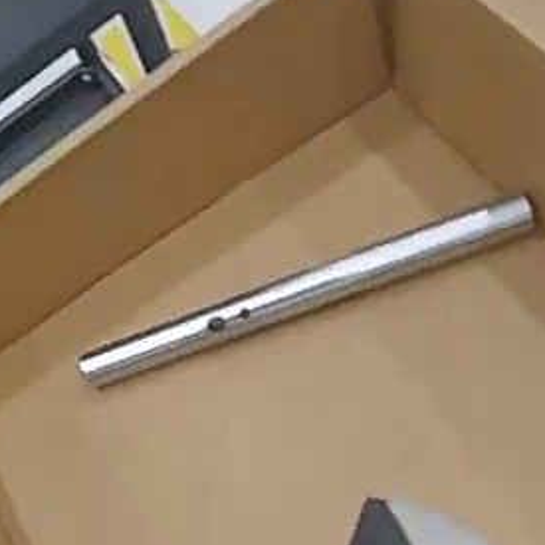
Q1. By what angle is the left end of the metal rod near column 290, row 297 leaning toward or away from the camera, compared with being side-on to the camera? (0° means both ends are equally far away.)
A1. 2 degrees away

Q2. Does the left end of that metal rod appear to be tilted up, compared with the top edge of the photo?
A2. No

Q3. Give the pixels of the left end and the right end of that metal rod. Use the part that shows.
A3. column 81, row 374 and column 533, row 209

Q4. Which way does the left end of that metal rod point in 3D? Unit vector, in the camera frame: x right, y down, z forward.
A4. (-0.94, 0.35, 0.04)

